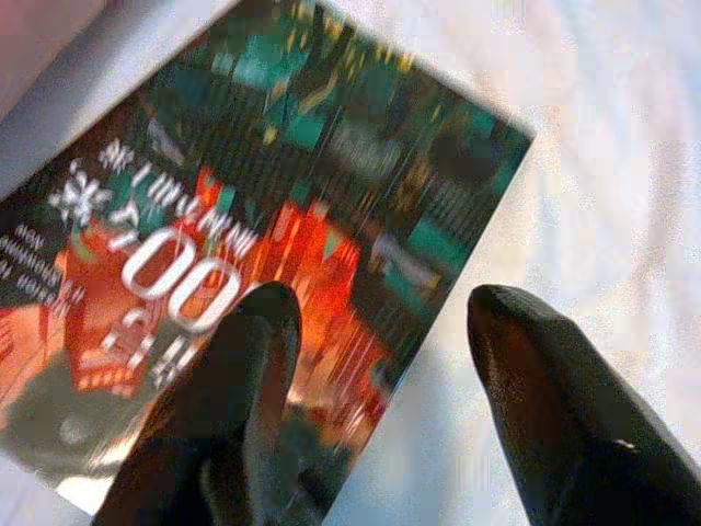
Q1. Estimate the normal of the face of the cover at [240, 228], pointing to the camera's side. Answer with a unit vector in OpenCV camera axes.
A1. (0.16, -0.38, -0.91)

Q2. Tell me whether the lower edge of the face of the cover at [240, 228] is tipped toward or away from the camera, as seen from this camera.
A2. toward

